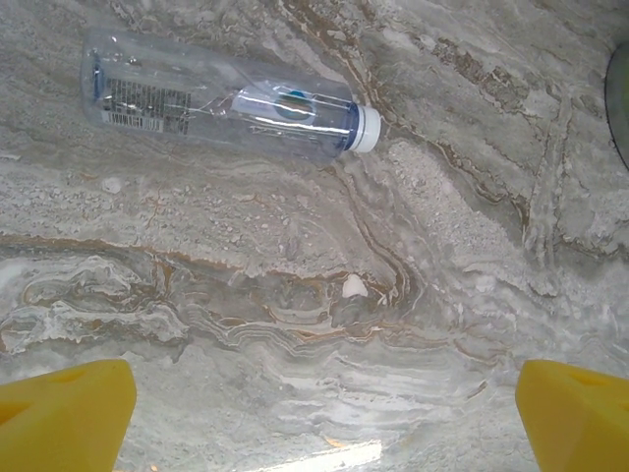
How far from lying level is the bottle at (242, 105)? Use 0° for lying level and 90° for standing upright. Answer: 4°
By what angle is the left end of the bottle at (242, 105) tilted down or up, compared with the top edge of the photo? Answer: up by 13°
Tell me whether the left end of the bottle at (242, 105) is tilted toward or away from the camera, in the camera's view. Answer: toward
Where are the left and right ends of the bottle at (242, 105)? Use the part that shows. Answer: (81, 69) and (378, 136)
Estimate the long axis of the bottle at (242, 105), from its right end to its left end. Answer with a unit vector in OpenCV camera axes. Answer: [-0.90, -0.07, -0.43]
